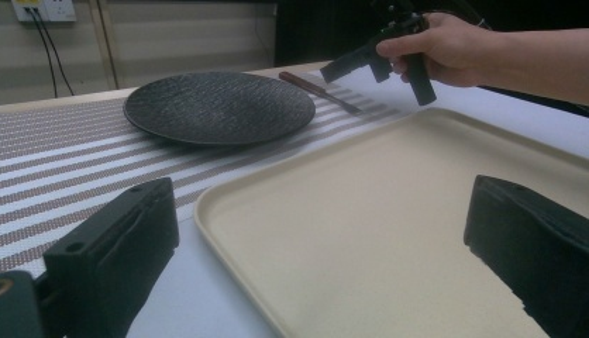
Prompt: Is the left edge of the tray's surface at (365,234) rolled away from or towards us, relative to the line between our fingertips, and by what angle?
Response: towards by 5°

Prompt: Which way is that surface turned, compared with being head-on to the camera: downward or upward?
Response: up

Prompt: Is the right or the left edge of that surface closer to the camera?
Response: left

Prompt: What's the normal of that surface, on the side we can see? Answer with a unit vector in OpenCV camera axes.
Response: [0.10, -0.83, -0.55]

